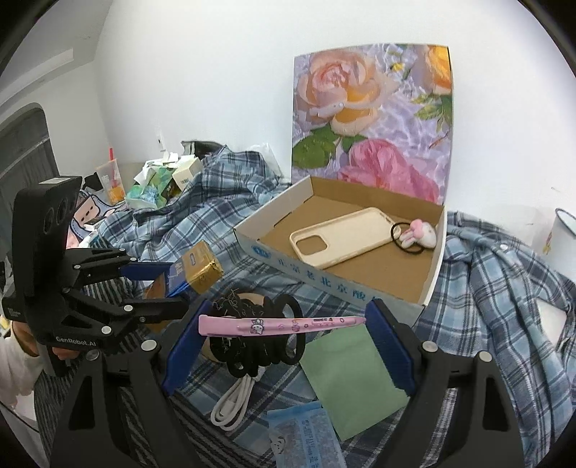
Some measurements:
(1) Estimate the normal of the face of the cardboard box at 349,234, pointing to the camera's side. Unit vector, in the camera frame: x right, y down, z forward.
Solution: (-0.18, -0.76, -0.63)
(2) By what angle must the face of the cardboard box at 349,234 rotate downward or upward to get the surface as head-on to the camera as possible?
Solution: turn it 49° down
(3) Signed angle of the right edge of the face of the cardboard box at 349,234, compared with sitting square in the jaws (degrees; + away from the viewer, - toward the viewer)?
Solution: -11
